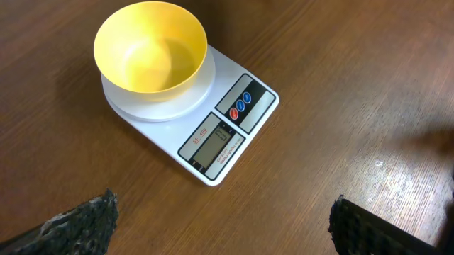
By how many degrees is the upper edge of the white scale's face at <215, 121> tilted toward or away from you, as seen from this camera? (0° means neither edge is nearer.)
17° away from me
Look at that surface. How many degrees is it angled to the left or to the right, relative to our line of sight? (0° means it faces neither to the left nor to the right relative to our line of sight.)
6° to the right
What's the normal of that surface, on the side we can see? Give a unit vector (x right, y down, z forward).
[0.14, -0.27, -0.95]
